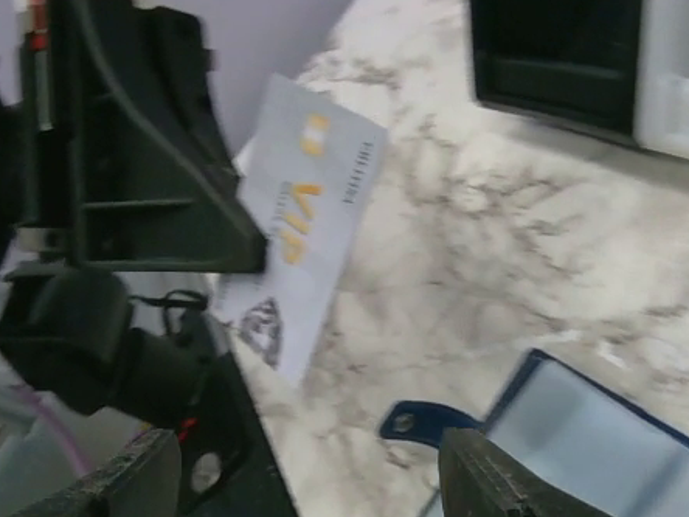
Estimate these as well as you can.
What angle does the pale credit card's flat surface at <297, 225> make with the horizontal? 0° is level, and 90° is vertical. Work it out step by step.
Normal (right, down, forward): [-0.70, -0.01, -0.71]
Up: [-0.70, -0.49, -0.52]
Result: 30 degrees.
